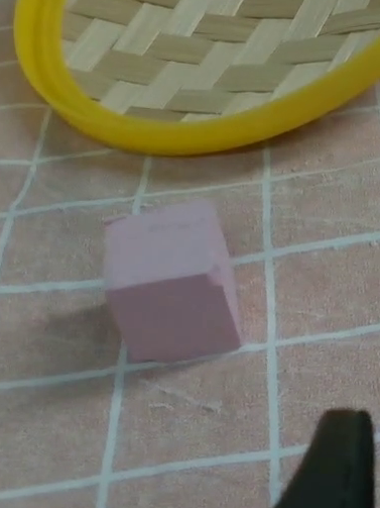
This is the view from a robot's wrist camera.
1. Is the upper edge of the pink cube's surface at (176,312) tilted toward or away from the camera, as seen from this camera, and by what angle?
46 degrees toward
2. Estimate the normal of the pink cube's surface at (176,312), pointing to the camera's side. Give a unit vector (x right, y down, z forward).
[-0.02, 0.67, -0.74]
